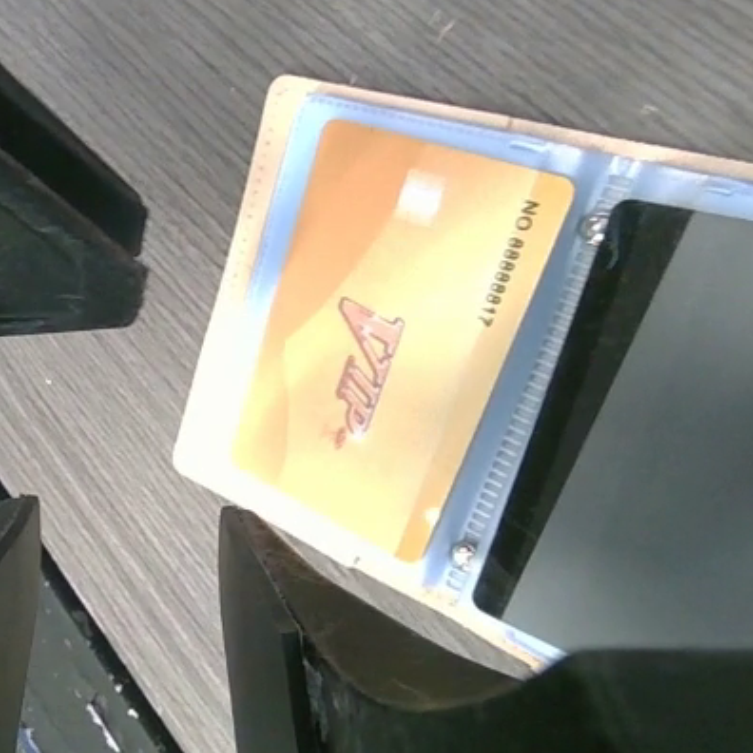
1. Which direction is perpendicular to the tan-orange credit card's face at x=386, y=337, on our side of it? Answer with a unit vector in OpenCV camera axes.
(-0.48, 0.07, -0.87)
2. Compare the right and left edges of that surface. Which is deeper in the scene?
left
